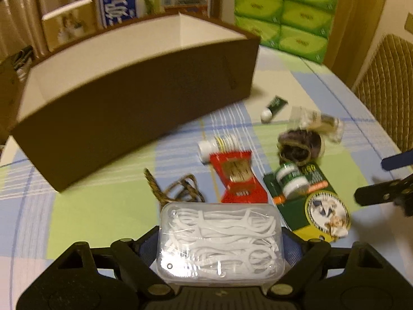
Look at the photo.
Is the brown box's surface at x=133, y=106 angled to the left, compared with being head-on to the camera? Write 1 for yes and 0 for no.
0
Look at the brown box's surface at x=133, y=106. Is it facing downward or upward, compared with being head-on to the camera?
Down
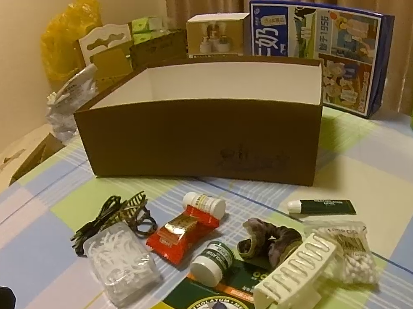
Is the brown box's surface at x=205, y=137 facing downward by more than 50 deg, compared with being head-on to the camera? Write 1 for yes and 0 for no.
0
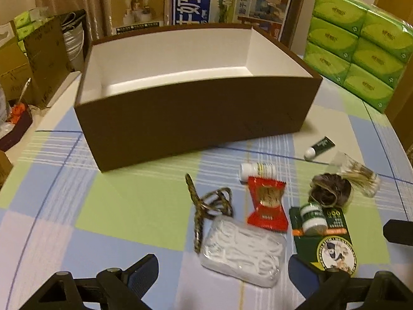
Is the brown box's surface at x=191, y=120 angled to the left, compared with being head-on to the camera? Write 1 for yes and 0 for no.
0
